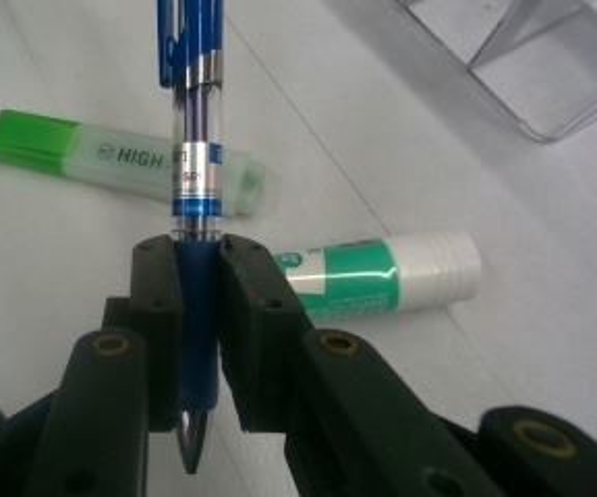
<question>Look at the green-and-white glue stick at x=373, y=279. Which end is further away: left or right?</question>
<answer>the right end</answer>
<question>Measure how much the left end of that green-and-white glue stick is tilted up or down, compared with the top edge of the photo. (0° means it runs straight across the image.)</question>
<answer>9° down</answer>
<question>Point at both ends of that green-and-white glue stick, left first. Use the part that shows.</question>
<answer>x=281, y=294 and x=480, y=261</answer>
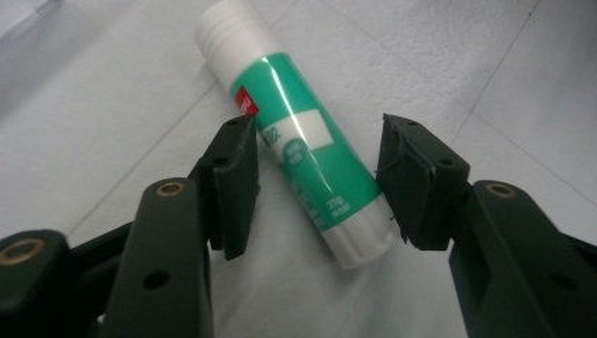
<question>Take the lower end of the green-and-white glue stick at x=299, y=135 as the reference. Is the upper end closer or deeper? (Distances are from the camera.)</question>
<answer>deeper</answer>
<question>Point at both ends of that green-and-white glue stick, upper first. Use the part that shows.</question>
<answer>x=214, y=4 and x=376, y=257</answer>
